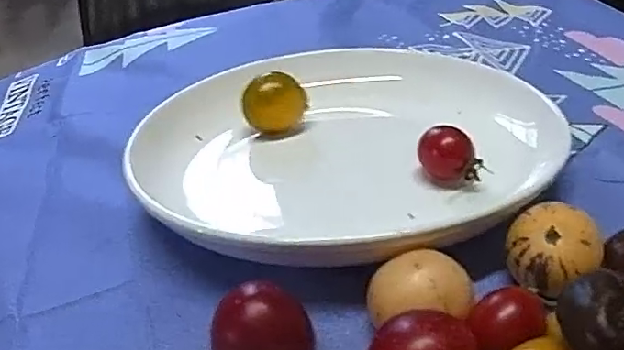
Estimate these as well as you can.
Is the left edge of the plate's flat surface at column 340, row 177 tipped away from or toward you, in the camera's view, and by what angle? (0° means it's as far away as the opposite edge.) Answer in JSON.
{"direction": "away", "degrees": 7}
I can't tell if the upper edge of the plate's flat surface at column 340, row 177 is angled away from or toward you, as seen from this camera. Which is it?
away
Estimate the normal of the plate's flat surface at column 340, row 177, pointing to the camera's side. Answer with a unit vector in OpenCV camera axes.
[-0.09, -0.86, -0.49]
